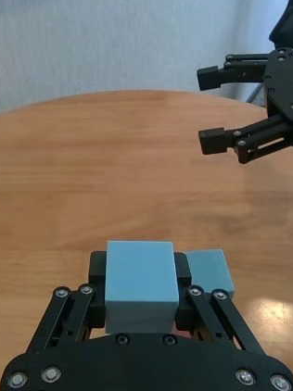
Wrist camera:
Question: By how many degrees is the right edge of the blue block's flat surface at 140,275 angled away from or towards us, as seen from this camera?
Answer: 2 deg away from us

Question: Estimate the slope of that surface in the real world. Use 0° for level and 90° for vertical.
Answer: 7 deg

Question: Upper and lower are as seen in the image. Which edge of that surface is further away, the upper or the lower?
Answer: the upper edge

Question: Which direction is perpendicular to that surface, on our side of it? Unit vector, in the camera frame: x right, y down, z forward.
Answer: (0.03, -0.82, -0.58)

